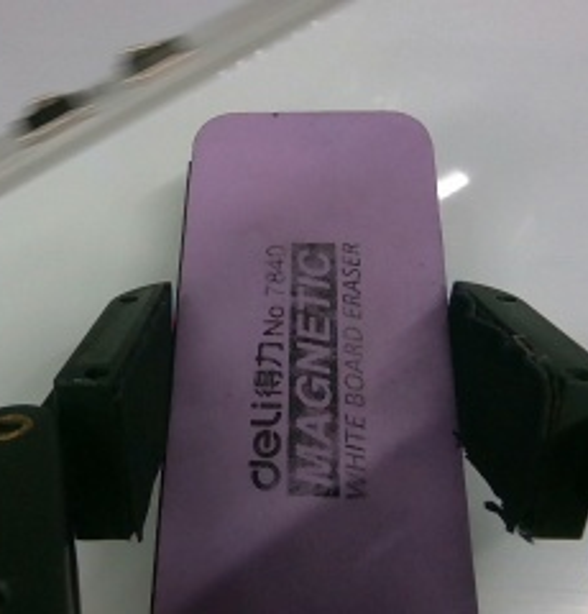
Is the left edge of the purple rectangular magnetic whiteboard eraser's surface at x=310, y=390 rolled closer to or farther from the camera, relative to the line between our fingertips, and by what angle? Farther by 3 degrees
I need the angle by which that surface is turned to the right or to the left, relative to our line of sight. Right by 2 degrees
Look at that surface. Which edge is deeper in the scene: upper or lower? Upper
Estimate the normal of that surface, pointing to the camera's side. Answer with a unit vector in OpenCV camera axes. [0.01, -0.39, -0.92]
